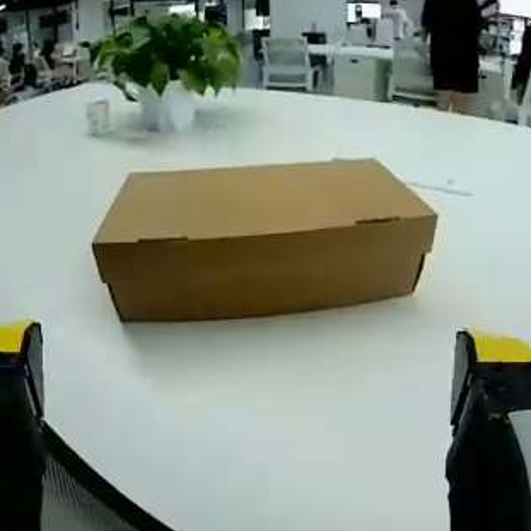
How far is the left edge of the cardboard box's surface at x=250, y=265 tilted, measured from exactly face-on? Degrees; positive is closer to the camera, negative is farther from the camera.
7

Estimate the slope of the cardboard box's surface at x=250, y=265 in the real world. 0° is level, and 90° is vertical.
88 deg.

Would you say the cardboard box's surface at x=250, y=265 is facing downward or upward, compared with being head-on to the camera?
Downward.

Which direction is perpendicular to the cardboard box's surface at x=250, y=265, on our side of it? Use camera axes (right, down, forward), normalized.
x=0.13, y=0.62, z=-0.77

